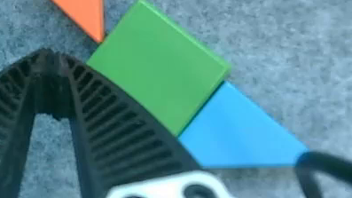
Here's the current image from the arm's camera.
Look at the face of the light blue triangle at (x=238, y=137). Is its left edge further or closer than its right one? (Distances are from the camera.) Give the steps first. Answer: Normal (right, down, forward): [0.11, 0.20, -0.97]
Result: closer
